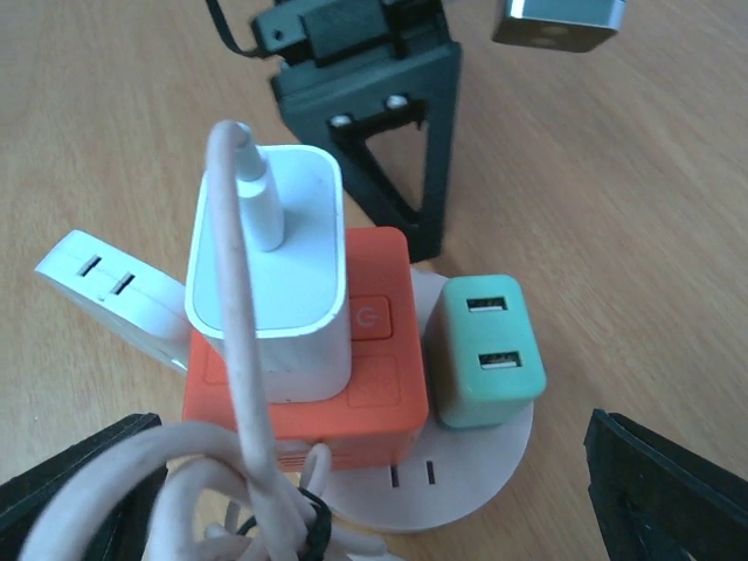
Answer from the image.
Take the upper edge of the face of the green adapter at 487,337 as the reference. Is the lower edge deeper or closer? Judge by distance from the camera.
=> closer
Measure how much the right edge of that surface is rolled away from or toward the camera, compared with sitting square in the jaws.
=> 0 deg
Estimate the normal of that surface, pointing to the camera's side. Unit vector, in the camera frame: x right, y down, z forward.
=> x=0.00, y=-0.47, z=-0.88
